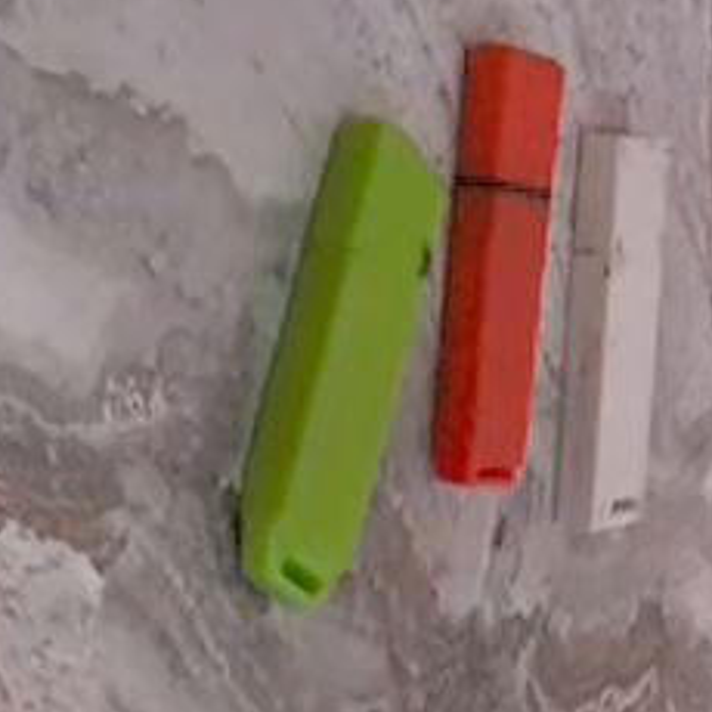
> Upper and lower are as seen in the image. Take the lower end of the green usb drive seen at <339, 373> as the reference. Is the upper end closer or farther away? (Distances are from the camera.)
Farther away.
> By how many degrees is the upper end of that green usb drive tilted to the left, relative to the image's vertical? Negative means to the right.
-14
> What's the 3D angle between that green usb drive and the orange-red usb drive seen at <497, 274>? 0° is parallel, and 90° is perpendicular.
20 degrees.
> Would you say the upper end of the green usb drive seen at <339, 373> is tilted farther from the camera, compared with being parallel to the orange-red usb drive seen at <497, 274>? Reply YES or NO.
YES
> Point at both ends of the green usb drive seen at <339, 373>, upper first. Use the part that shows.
<402, 130> and <281, 598>
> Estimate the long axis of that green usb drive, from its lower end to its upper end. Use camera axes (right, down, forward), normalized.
[0.28, -0.91, 0.30]
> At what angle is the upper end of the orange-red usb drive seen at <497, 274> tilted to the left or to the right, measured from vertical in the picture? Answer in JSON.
{"direction": "right", "degrees": 6}
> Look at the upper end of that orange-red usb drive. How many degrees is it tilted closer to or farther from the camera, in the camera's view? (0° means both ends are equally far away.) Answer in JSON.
{"direction": "farther", "degrees": 3}
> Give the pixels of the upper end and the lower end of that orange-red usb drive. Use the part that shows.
<522, 46> and <474, 485>
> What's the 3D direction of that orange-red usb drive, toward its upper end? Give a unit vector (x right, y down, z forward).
[0.11, -0.99, 0.01]
